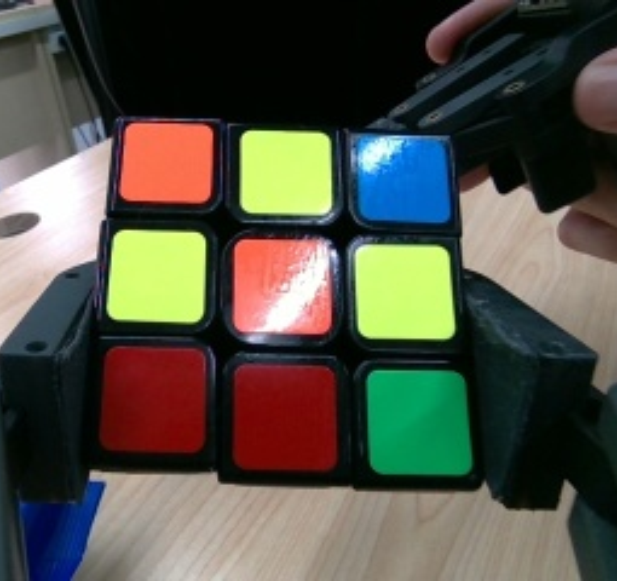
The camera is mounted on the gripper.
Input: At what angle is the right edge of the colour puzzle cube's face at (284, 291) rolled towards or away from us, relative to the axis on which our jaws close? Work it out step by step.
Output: Normal (right, down, forward): (0.15, -0.22, -0.96)
Line between the fingertips: (0.98, 0.00, 0.18)
Result: Towards by 1 degree
